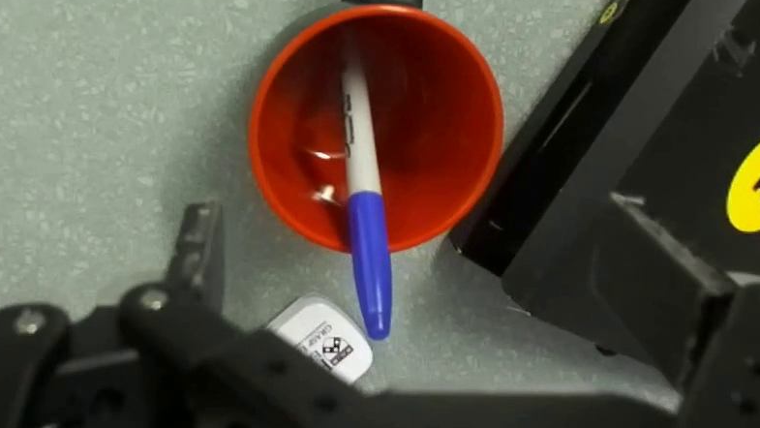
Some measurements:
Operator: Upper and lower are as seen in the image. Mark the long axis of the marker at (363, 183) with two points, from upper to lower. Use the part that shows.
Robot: (350, 32) and (377, 339)
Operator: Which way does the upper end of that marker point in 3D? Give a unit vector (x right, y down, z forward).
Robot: [-0.08, -0.89, 0.45]
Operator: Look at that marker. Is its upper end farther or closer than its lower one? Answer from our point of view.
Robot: farther
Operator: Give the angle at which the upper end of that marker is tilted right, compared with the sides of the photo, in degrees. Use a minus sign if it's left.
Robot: -5
